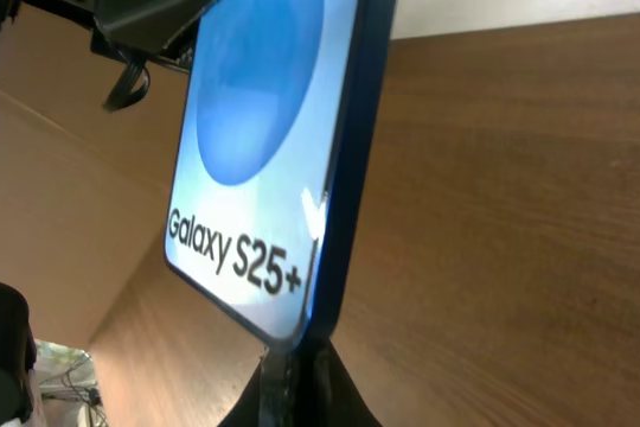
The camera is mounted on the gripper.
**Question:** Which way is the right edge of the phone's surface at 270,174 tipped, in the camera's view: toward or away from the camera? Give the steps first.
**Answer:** Normal (right, down, forward): [-0.74, -0.12, -0.66]
Result: Toward

